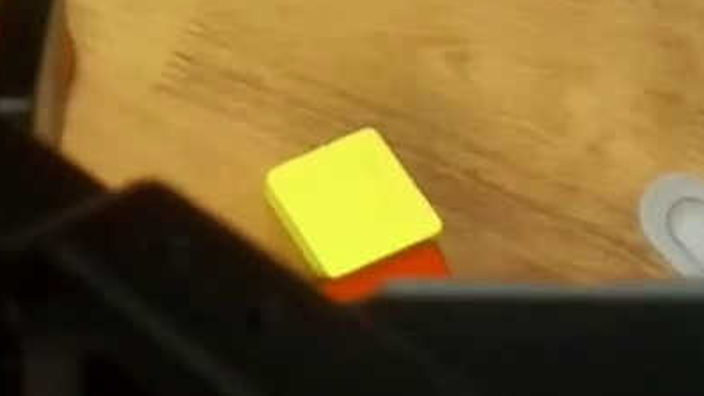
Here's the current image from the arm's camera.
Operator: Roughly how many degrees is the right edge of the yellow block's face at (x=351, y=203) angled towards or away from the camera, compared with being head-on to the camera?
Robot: away from the camera by 4°
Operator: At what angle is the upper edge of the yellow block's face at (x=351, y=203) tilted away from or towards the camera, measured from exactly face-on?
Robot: away from the camera by 3°
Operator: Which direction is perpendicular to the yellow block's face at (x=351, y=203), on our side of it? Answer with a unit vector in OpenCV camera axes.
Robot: x=0.07, y=-0.06, z=-1.00
